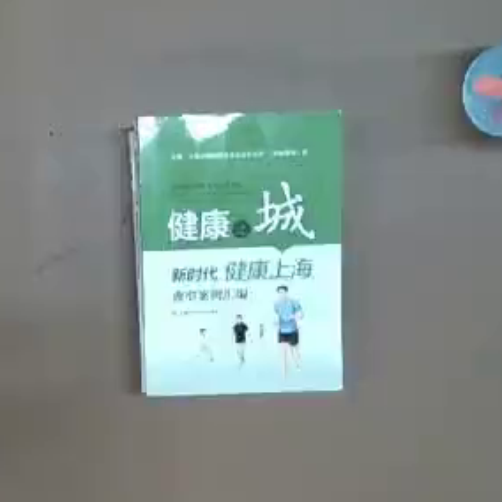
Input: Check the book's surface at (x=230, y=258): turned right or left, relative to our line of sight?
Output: right
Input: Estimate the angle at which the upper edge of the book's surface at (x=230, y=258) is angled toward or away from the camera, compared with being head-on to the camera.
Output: 4° toward the camera
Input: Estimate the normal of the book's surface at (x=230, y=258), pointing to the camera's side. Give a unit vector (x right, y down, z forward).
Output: x=0.22, y=0.06, z=-0.97
